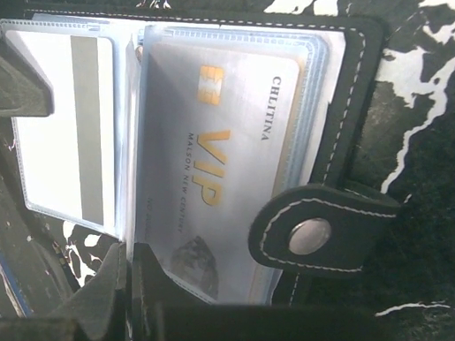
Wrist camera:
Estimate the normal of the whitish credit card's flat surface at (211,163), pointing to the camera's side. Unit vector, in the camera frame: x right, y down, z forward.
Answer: x=-0.48, y=0.19, z=-0.86
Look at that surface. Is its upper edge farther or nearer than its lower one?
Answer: Nearer.
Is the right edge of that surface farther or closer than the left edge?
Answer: Closer.
